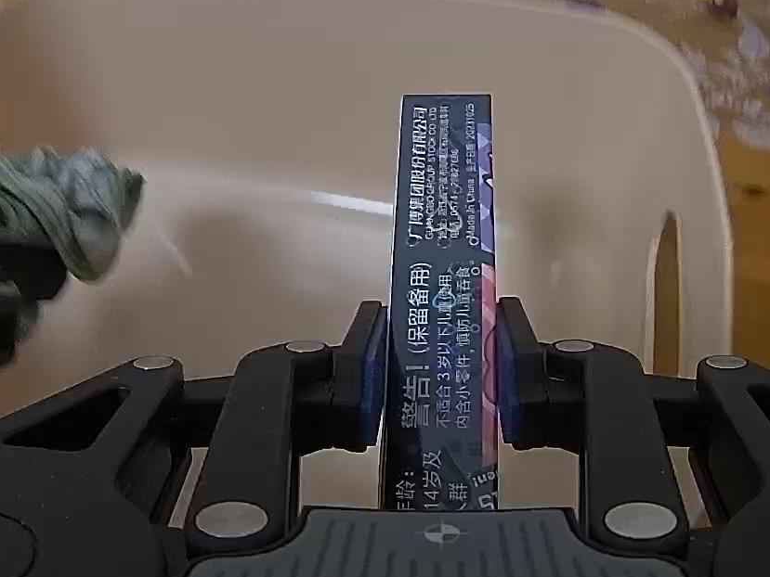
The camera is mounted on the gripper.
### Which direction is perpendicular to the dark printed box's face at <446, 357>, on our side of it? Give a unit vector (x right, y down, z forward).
x=-0.13, y=-0.49, z=-0.86

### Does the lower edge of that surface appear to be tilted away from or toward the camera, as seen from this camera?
toward the camera

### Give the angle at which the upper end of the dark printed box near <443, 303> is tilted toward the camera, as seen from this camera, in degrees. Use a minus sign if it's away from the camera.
-31

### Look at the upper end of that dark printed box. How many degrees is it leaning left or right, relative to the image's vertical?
1 deg right

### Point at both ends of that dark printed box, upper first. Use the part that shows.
<447, 94> and <438, 511>

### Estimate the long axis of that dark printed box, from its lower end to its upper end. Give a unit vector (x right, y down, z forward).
x=0.07, y=-0.87, z=0.48

